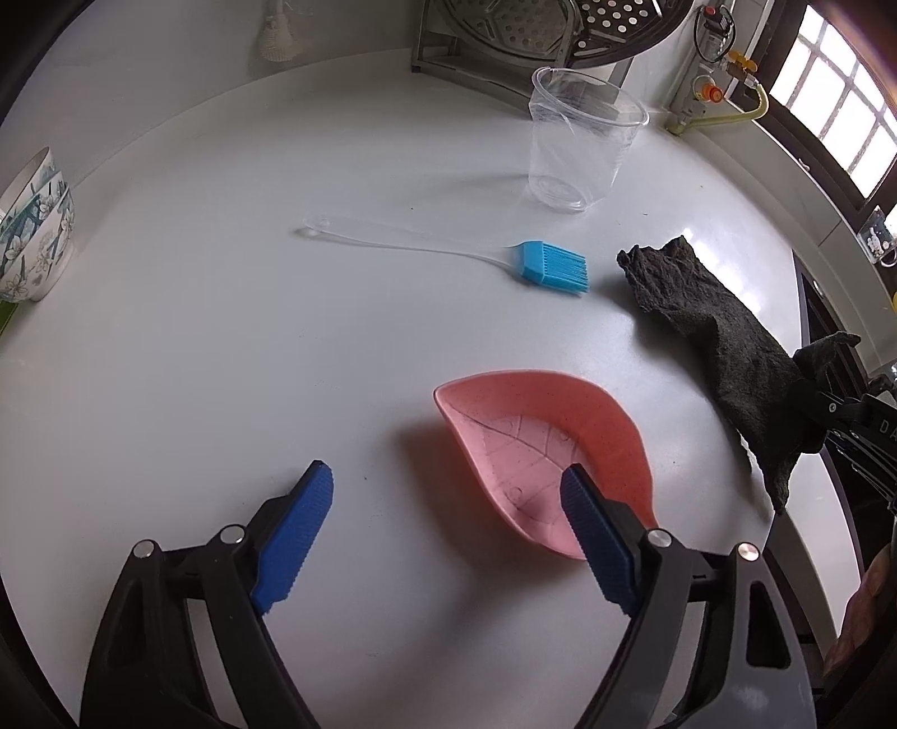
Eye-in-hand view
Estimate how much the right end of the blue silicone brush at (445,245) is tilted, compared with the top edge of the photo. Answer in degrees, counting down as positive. 10
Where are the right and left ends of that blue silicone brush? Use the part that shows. (590,279) and (298,227)
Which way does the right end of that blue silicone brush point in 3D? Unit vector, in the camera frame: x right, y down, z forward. [0.98, 0.20, 0.00]
